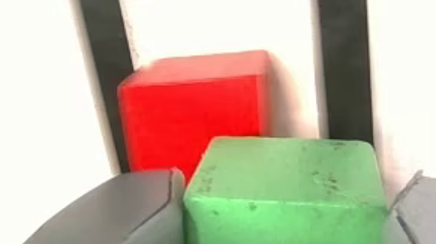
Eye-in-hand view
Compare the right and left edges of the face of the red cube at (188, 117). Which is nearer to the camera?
the right edge
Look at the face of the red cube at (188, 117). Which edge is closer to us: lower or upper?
the upper edge
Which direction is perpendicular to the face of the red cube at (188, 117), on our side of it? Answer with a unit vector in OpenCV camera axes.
[-0.13, 0.28, -0.95]
